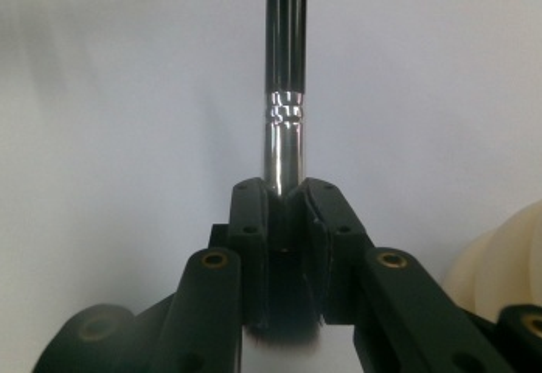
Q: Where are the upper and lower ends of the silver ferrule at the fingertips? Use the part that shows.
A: column 284, row 92 and column 284, row 196
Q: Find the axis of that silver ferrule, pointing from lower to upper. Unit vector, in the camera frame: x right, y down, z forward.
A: x=-0.01, y=-0.99, z=-0.15
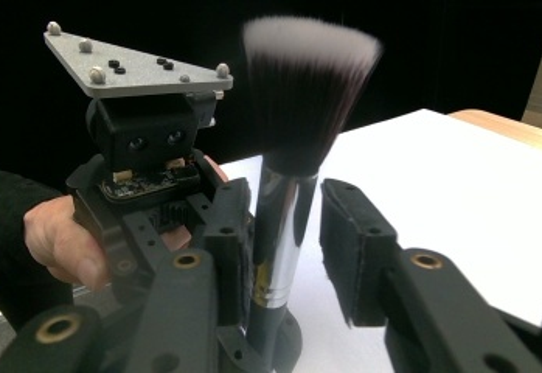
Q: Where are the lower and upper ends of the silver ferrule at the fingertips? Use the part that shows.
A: column 265, row 307 and column 289, row 169
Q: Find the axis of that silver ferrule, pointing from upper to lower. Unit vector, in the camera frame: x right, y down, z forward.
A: x=-0.14, y=0.90, z=0.42
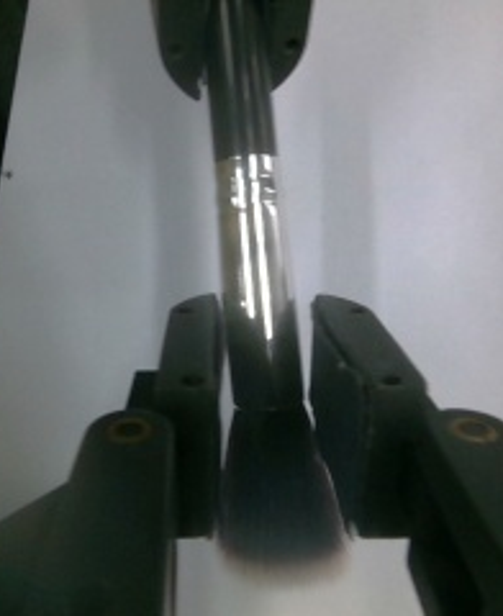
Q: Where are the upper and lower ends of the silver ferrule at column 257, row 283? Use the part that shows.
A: column 240, row 155 and column 274, row 409
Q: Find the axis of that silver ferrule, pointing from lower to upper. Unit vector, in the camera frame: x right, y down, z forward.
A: x=-0.13, y=-0.99, z=0.02
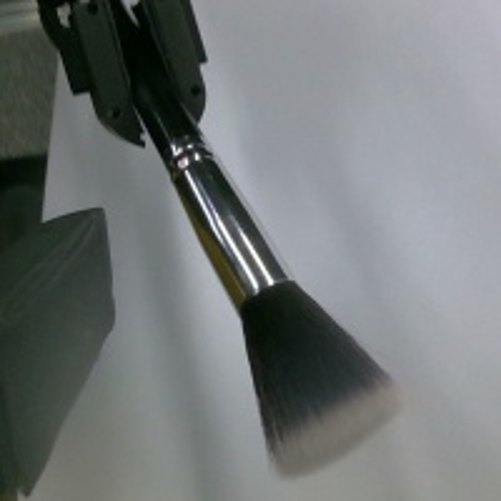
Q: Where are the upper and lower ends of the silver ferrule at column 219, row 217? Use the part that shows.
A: column 177, row 138 and column 261, row 295
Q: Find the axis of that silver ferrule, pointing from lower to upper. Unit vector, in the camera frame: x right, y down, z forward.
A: x=-0.42, y=-0.76, z=0.50
